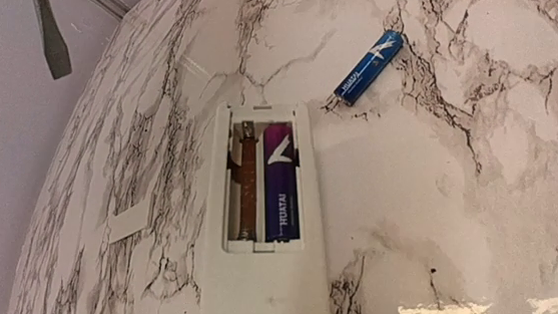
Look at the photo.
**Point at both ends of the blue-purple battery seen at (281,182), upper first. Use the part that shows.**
(279,123) and (282,240)

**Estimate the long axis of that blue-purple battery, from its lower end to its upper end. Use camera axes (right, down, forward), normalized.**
[-0.02, -0.83, 0.55]

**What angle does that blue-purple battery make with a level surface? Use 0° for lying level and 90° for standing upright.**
0 deg

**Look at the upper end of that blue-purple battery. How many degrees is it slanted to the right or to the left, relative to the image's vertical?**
1 deg left

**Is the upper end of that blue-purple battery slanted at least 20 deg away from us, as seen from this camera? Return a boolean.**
true

